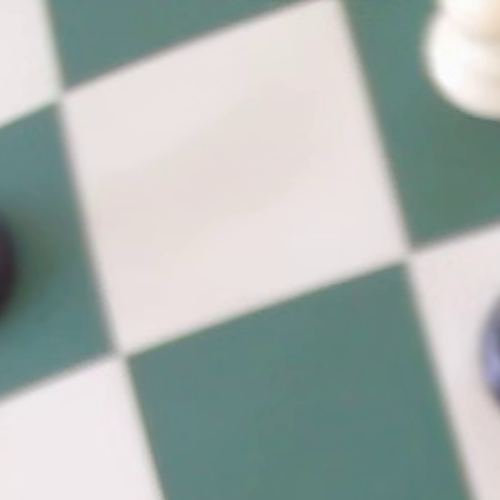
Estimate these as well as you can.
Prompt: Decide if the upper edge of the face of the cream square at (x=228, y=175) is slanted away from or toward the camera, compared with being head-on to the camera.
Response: away

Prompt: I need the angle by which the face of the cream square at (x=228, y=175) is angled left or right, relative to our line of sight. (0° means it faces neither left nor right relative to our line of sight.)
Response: left by 15°

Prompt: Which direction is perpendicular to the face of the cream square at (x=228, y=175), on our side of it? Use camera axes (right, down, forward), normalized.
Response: [-0.24, -0.12, -0.96]

